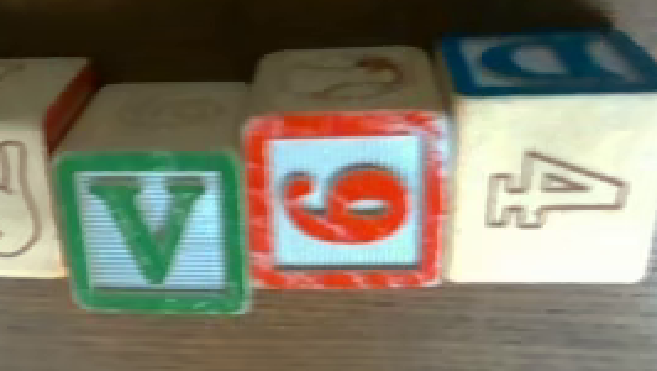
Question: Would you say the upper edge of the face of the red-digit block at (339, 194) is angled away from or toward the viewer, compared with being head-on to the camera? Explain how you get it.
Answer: Normal (right, down, forward): (-0.02, 0.43, -0.90)
Result: toward

